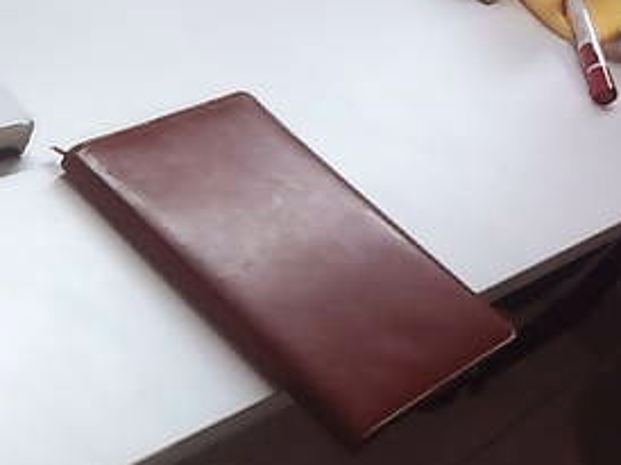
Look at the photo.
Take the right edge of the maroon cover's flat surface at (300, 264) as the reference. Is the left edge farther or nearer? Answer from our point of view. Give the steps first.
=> Normal (right, down, forward): [0.44, -0.71, -0.55]
Result: nearer
